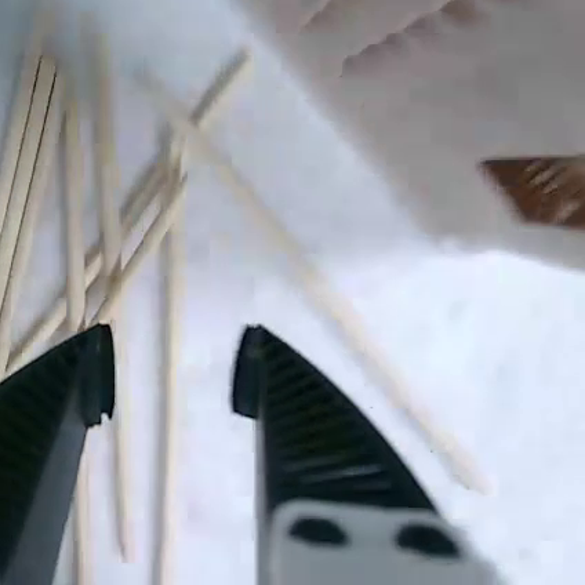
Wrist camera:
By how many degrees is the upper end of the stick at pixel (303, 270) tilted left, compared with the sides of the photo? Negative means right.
38

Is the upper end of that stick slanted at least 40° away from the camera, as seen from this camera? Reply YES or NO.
NO

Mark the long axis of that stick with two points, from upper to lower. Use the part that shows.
(151, 76) and (479, 493)

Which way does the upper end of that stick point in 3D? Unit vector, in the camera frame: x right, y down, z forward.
x=-0.59, y=-0.76, z=-0.29

